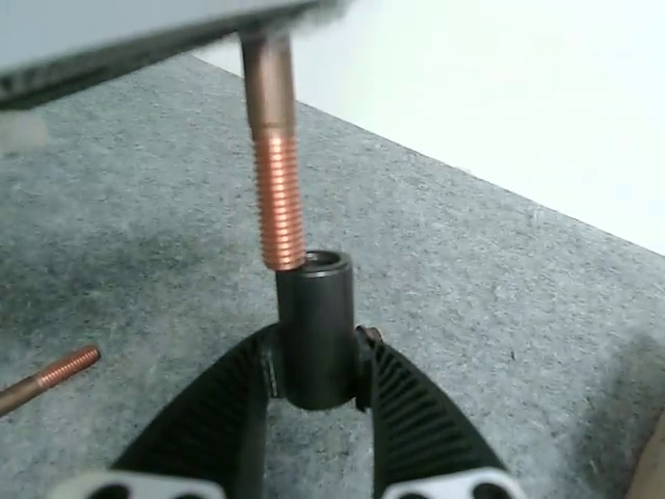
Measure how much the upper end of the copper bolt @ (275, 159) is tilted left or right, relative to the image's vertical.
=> Left by 5°.
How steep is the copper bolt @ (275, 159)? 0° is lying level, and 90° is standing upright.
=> 66°.
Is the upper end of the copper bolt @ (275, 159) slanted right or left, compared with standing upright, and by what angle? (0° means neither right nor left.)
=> Left by 9°.
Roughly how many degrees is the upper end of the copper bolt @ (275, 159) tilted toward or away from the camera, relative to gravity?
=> Away from the camera by 23°.
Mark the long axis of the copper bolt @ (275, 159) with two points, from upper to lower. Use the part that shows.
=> (265, 36) and (284, 270)
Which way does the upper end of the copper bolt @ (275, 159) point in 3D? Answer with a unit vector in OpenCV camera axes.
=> [-0.05, -0.96, -0.27]
